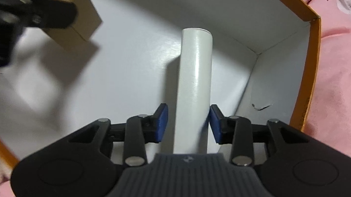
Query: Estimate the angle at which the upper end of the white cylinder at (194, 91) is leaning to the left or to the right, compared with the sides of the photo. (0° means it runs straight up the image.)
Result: To the right by 5°
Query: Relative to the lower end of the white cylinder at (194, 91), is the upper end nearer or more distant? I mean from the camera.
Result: More distant
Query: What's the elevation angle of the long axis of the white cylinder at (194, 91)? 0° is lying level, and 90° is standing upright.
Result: 2°
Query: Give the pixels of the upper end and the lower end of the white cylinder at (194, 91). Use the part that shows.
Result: (199, 28) and (188, 154)
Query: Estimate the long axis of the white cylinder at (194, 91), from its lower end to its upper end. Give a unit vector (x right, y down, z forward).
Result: x=0.11, y=-0.98, z=0.16
